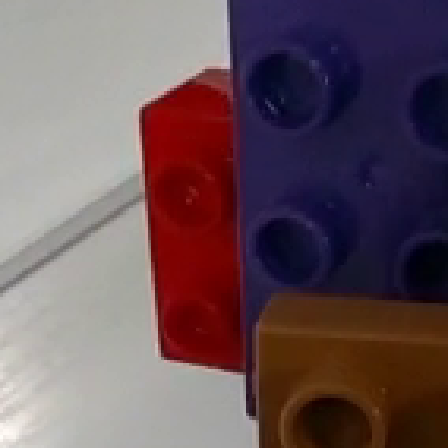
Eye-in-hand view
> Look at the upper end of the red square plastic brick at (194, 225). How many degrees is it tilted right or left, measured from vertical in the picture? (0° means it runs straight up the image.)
3° left
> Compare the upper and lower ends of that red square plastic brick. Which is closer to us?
upper
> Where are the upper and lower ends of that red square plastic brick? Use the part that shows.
(185, 70) and (202, 371)
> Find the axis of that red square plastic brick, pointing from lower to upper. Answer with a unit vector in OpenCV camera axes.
(-0.02, -0.95, -0.30)
